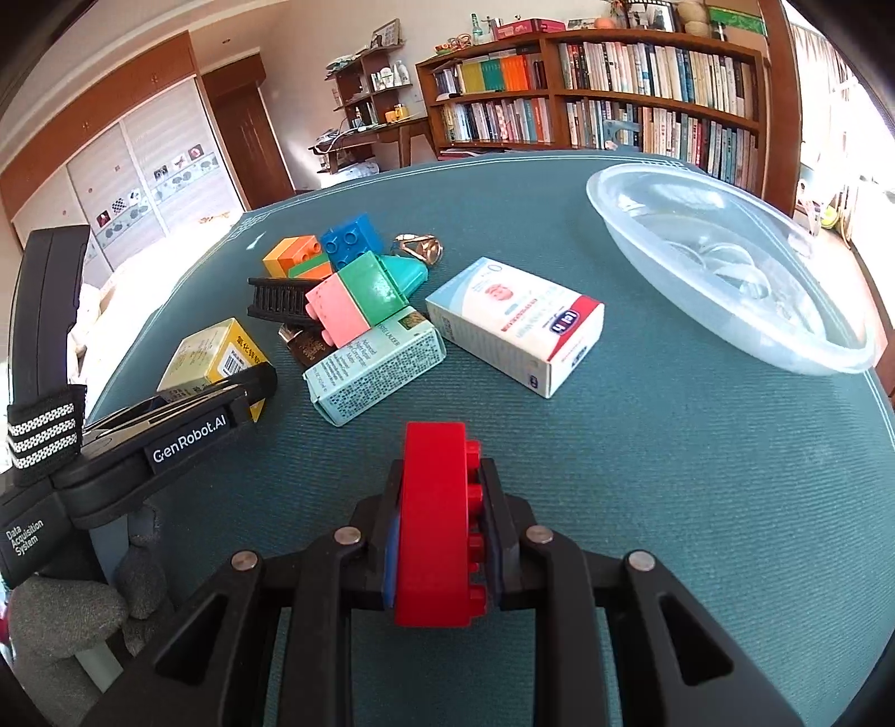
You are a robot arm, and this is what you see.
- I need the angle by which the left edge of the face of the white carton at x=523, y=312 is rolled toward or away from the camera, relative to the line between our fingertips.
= 13 deg away
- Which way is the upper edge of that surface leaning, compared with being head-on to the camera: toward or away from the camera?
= away
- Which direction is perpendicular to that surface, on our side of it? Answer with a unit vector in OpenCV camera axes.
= [-0.20, -0.65, -0.73]
